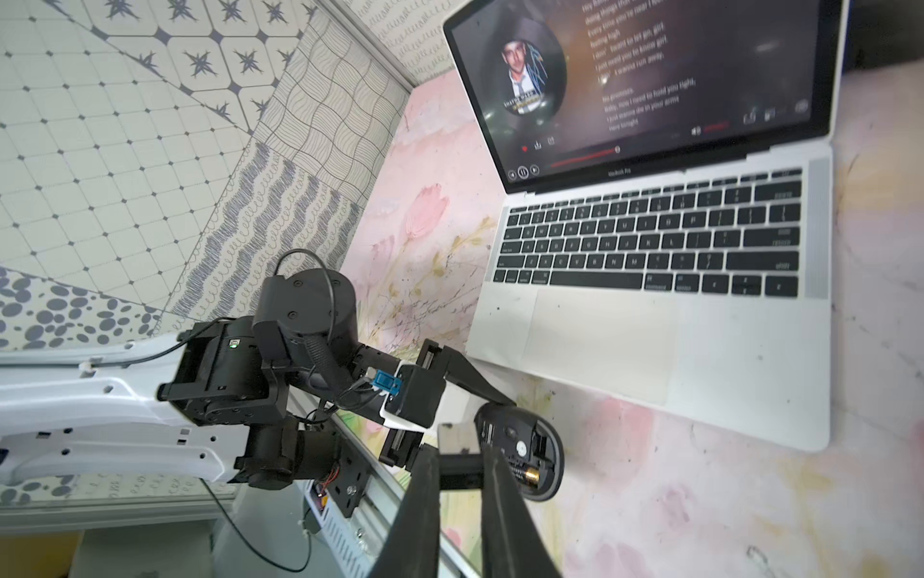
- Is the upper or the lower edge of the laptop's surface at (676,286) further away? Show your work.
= Normal (right, down, forward): [-0.64, -0.34, -0.68]
Result: The upper edge
